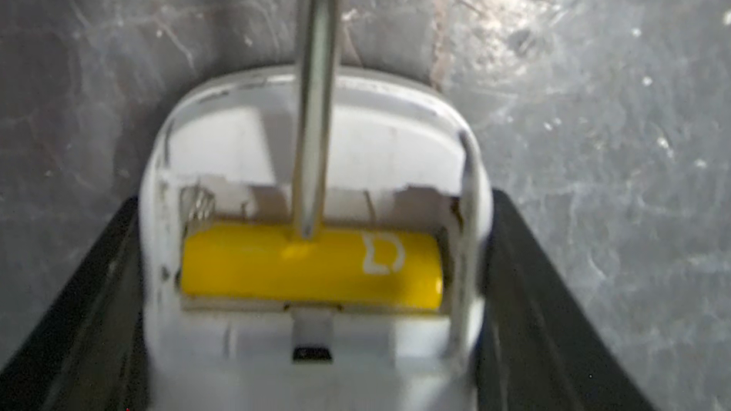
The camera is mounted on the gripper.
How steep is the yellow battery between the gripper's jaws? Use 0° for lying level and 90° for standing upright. 0°
